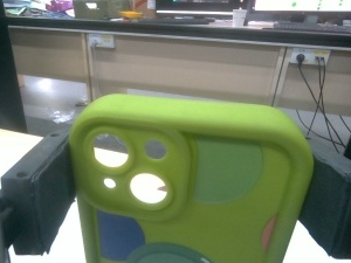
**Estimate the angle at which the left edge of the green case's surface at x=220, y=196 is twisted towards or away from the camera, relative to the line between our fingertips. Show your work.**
Normal (right, down, forward): (-0.06, 0.32, -0.95)
Line between the fingertips: (1.00, 0.00, 0.10)
Result: 9 degrees away from the camera

